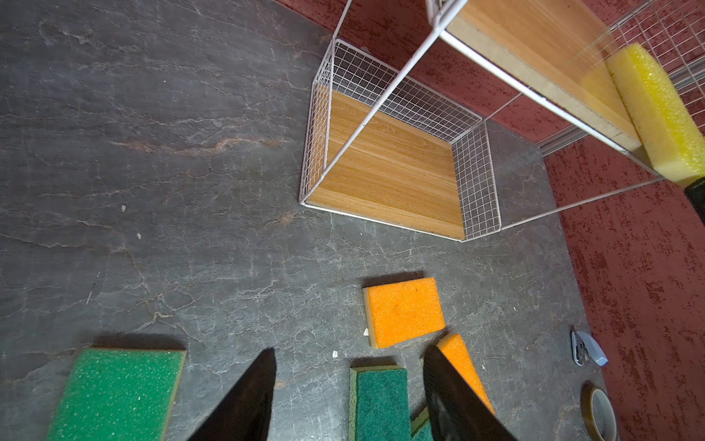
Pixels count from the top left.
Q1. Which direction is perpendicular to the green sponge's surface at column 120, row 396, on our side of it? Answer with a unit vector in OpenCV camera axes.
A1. (0.46, -0.31, -0.83)

